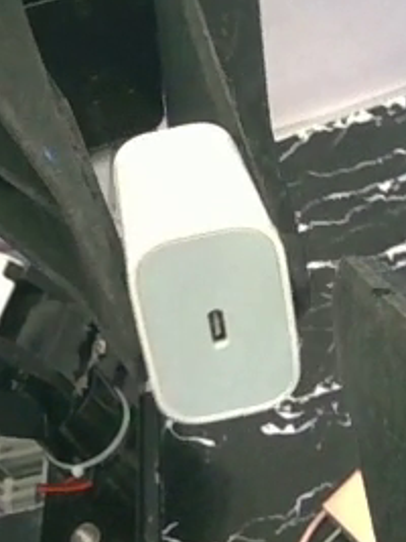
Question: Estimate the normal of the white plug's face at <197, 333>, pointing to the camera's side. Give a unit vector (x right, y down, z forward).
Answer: [0.13, 0.53, -0.84]

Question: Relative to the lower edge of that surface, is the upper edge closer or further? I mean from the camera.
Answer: Closer.

